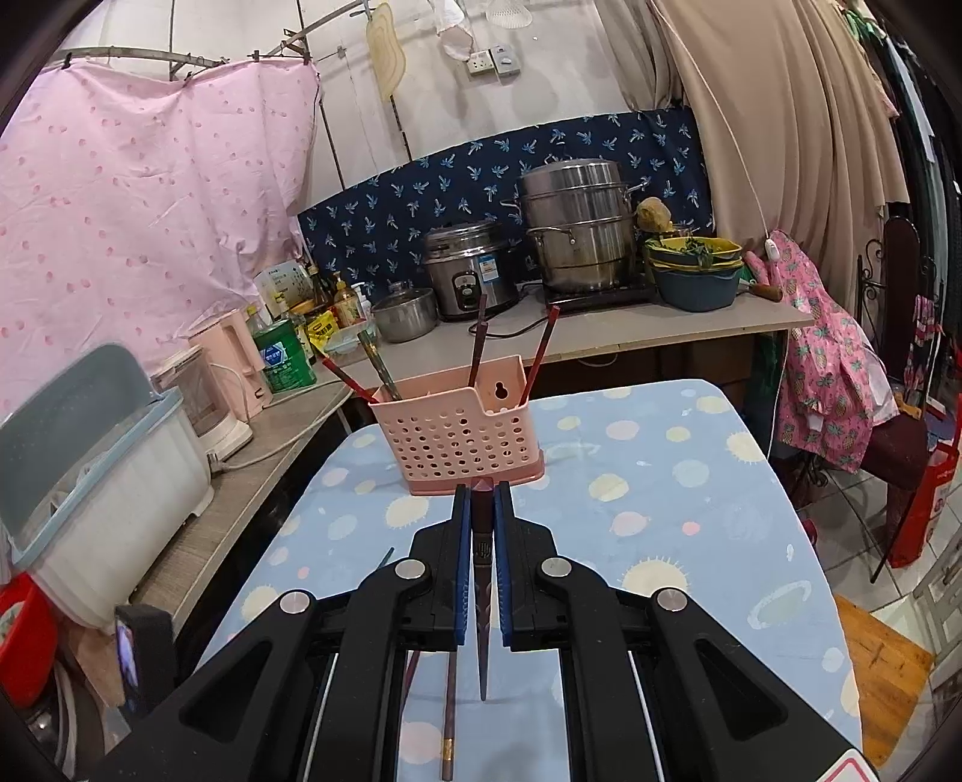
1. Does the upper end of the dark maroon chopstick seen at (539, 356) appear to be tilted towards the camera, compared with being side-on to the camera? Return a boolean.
true
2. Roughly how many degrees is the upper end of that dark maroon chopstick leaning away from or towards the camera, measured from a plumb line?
6 degrees towards
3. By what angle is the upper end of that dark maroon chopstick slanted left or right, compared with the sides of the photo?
20 degrees right
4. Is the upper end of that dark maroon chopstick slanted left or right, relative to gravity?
right
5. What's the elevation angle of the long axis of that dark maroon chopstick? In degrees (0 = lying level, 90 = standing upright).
61 degrees
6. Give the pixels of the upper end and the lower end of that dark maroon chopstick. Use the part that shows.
(556, 305) and (520, 407)
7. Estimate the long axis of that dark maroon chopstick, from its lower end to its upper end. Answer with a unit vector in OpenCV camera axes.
(0.23, -0.81, -0.55)
